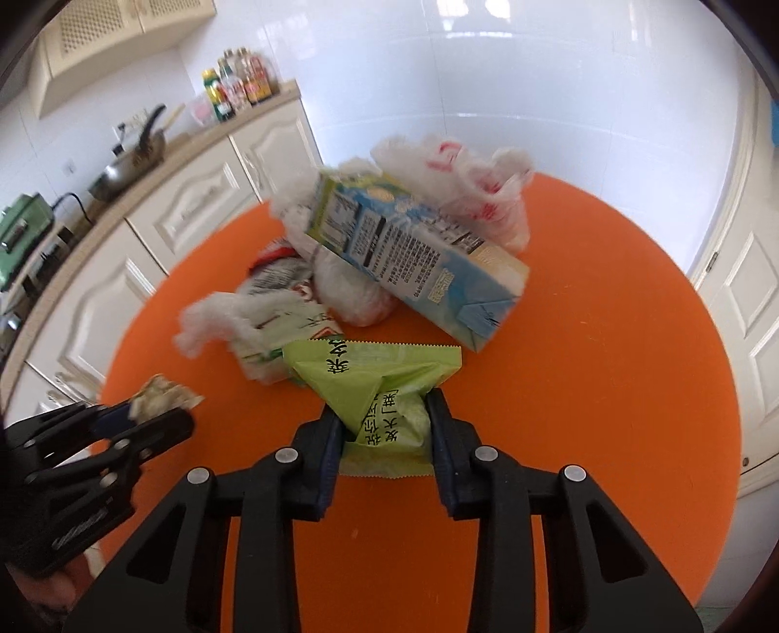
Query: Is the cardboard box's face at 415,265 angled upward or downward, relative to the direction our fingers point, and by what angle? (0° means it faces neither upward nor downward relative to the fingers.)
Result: downward by 11 degrees
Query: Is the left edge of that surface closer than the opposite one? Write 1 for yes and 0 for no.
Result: 0
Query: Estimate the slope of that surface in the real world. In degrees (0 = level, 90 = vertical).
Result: 61 degrees
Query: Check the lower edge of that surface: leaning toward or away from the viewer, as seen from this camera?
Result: away from the viewer
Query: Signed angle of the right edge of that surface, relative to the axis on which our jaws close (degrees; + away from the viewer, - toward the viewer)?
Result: -30
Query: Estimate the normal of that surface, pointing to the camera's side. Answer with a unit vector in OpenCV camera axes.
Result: (-0.48, 0.36, -0.80)
